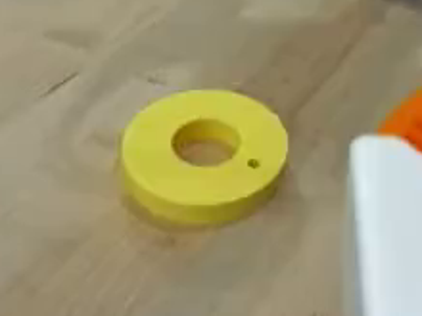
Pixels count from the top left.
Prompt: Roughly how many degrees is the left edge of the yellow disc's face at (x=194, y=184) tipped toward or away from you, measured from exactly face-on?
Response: away by 1 deg

